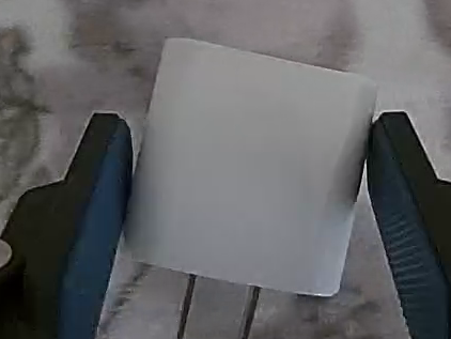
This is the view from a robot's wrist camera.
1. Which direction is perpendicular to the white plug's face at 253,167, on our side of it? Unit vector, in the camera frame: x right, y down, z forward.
x=0.03, y=0.12, z=-0.99
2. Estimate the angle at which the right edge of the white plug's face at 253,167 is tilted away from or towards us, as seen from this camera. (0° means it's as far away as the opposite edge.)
away from us by 4 deg
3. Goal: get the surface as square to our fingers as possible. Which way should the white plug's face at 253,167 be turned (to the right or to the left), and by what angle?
turn it to the left by 2 deg
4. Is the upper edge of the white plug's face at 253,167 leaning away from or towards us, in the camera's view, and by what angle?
towards us by 7 deg
